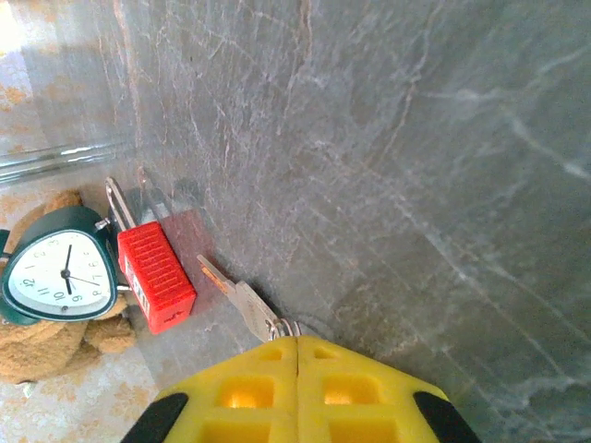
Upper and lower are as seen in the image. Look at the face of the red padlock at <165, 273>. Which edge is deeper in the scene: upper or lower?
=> upper
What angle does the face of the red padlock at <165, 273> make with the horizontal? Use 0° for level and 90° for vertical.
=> 87°
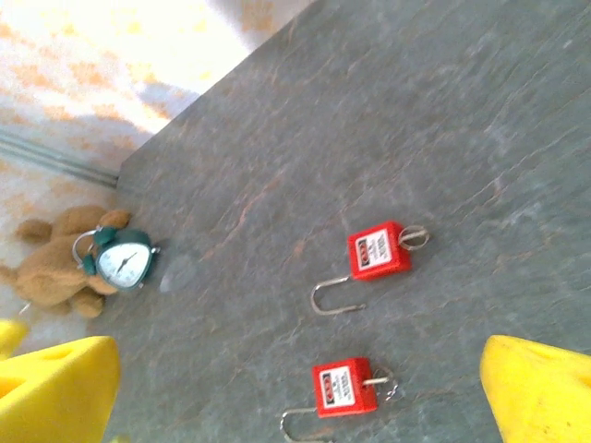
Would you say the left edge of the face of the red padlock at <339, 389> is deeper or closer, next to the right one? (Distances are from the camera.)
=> deeper
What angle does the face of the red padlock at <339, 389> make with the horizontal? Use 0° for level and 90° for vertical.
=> 2°
